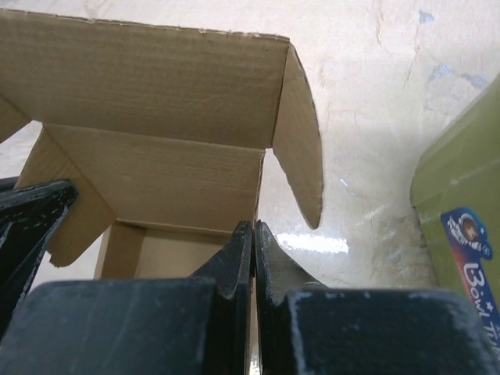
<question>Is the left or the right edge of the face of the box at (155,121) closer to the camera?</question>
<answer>right</answer>
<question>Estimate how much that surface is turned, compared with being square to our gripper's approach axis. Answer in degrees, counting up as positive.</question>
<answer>-10</answer>
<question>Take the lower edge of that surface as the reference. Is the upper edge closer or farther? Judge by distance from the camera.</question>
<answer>closer</answer>
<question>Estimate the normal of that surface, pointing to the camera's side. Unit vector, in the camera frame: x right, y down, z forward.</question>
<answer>x=-0.12, y=0.85, z=-0.51</answer>
